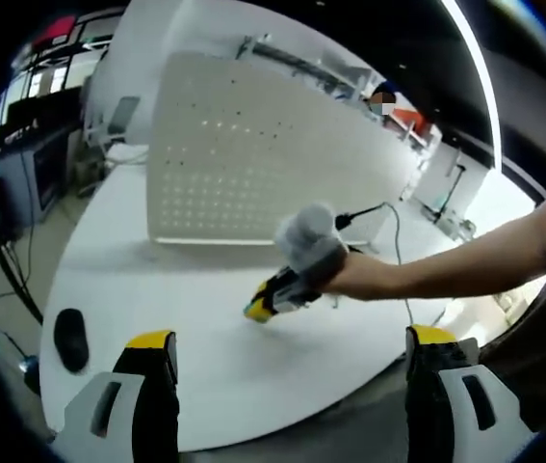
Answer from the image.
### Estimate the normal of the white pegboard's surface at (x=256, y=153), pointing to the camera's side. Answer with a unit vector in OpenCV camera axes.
(0.34, 0.61, -0.72)

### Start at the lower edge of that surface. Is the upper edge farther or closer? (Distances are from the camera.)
Closer

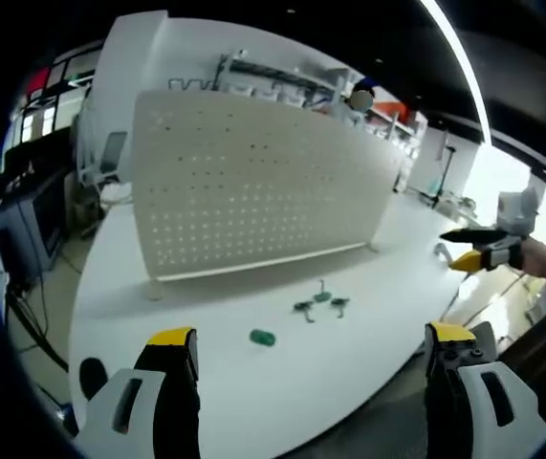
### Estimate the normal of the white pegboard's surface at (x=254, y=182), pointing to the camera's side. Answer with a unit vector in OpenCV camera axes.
(0.42, 0.50, -0.76)

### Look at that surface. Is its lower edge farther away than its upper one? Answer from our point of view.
Yep

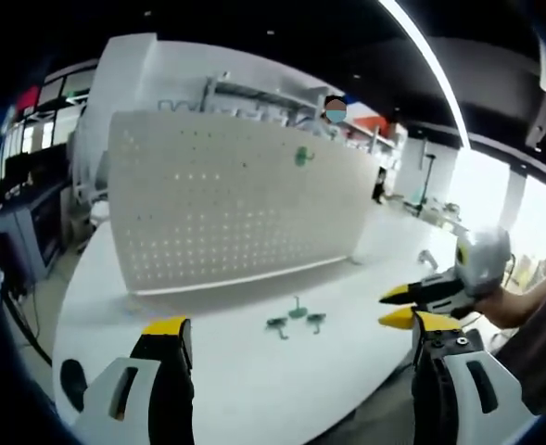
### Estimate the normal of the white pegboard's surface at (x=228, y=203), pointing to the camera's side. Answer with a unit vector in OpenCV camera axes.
(0.46, 0.39, -0.80)

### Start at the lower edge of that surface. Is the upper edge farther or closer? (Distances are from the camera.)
Closer

